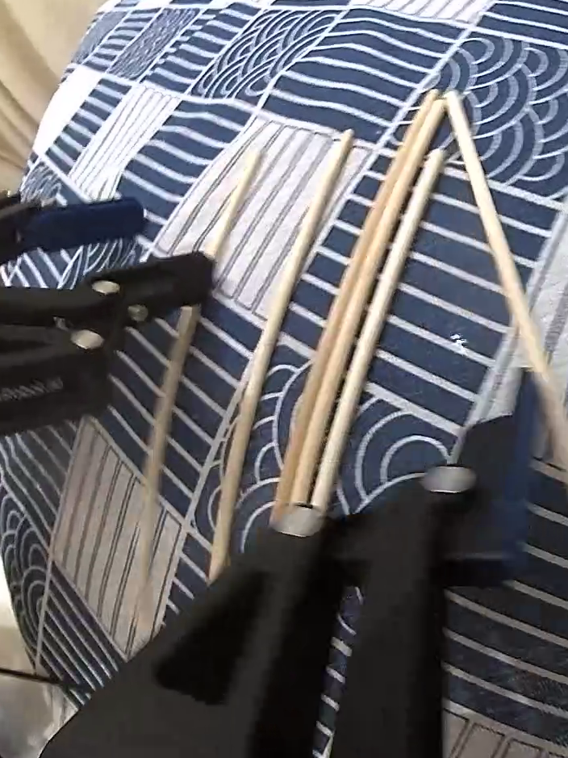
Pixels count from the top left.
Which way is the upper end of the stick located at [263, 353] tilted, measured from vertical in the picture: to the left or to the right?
Right

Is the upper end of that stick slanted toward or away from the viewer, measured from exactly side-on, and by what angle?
Away by 8 degrees

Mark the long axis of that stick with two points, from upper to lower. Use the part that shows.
[351, 132] and [215, 583]

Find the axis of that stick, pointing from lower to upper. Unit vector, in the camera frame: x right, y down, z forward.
(0.31, -0.95, 0.08)

